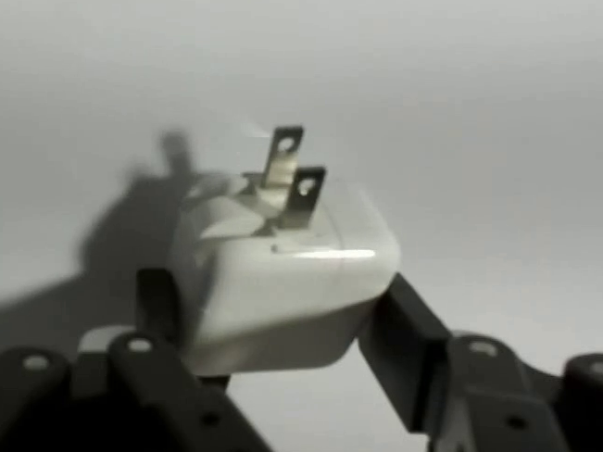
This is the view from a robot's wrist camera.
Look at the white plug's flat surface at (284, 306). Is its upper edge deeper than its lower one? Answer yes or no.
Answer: no
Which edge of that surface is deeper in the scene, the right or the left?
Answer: right
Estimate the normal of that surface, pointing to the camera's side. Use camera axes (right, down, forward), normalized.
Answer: (0.32, 0.58, -0.75)
